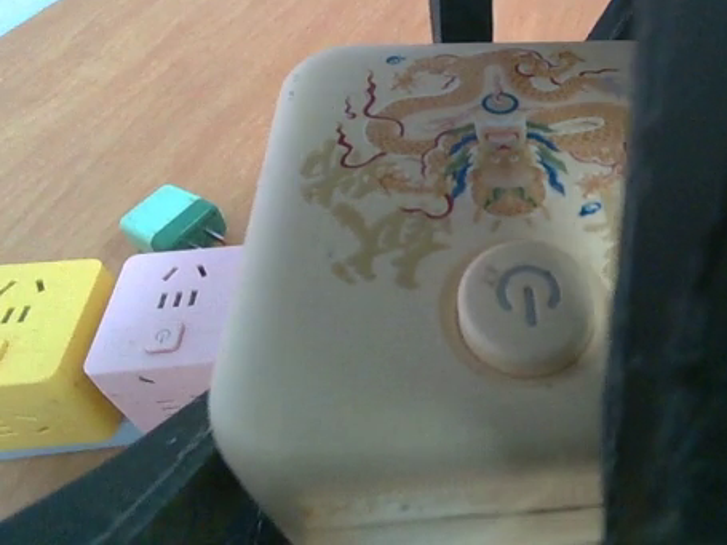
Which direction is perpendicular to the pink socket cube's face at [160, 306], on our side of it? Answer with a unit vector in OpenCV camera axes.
[-0.17, -0.59, -0.79]
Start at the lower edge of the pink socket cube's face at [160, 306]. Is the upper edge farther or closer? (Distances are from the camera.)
Farther
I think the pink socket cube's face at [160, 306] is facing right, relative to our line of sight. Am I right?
No
